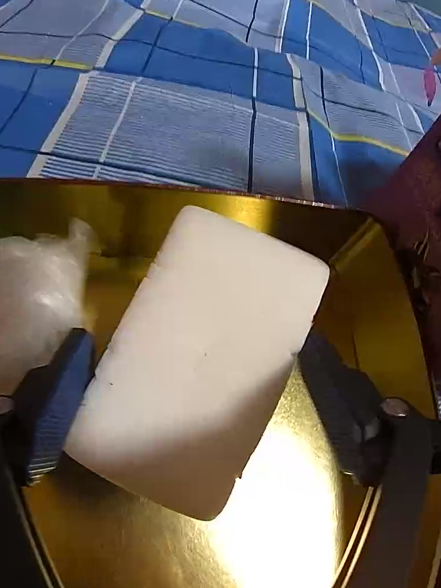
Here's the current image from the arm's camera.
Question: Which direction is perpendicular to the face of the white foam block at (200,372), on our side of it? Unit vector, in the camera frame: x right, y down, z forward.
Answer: (0.14, -0.21, -0.97)

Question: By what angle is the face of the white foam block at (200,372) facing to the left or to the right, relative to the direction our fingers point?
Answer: To the right by 4 deg

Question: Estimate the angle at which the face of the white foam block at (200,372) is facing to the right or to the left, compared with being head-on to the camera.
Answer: To the right by 5 deg

